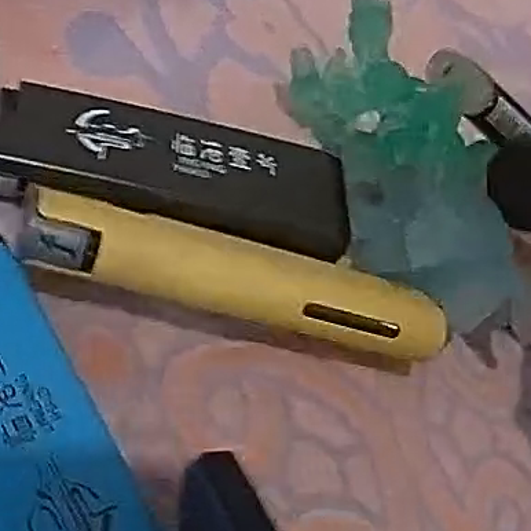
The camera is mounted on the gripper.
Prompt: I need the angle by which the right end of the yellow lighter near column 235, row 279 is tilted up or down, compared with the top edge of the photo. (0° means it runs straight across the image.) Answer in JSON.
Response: {"direction": "down", "degrees": 16}

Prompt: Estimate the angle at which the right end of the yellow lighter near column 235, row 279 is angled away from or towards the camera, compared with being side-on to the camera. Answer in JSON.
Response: {"direction": "away", "degrees": 24}

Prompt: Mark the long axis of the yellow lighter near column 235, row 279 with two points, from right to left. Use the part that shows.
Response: column 447, row 340 and column 21, row 220

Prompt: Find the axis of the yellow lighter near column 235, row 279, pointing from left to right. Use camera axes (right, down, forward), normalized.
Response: (0.88, 0.25, 0.41)

